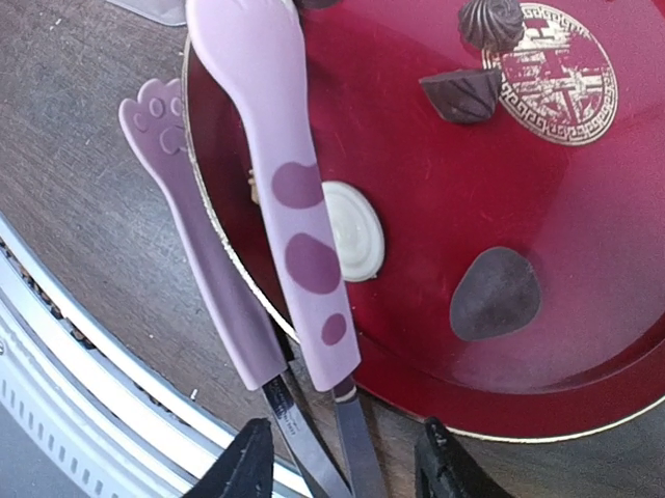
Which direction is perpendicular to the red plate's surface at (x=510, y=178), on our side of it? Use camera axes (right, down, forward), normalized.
[-0.11, 0.05, -0.99]
